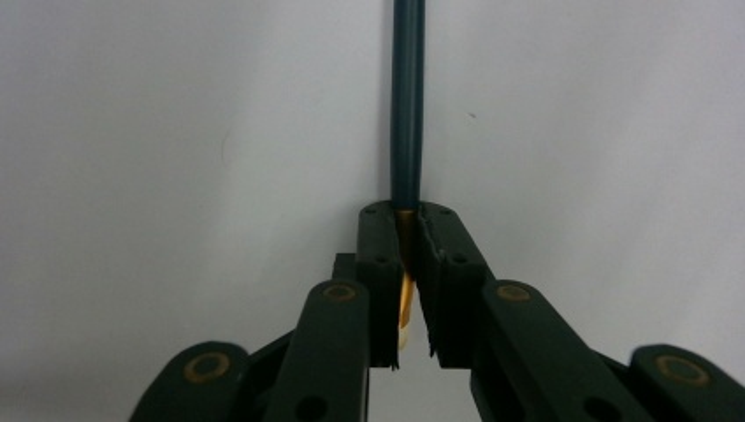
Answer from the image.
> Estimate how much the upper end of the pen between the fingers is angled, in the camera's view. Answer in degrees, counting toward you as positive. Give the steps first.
Ends: upper (406,0); lower (406,347)
Axis, lower to upper (right, down, forward): (-0.03, -0.95, -0.30)
Result: 15
